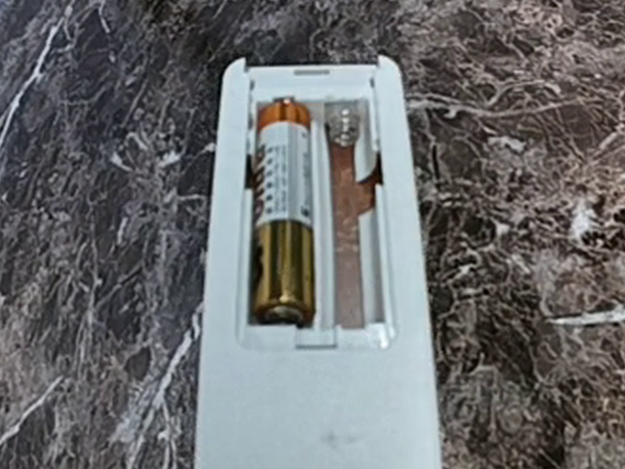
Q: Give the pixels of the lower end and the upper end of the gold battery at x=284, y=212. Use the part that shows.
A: x=286, y=325 and x=283, y=100
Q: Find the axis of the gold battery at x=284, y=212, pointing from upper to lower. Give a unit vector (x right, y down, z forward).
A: (0.03, 0.86, -0.52)
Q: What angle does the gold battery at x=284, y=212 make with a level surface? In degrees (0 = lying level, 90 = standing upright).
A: 3°
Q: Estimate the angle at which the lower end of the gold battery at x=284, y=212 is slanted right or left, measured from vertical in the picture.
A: Right by 1°
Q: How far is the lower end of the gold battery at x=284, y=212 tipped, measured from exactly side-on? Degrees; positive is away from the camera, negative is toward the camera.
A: -34
